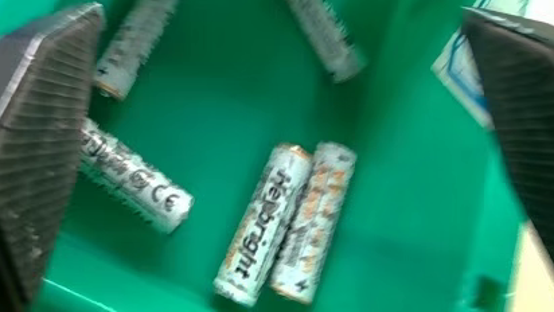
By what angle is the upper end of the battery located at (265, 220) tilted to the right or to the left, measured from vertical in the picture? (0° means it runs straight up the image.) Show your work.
Ends: upper (297, 146); lower (230, 300)
Result: Right by 24°.
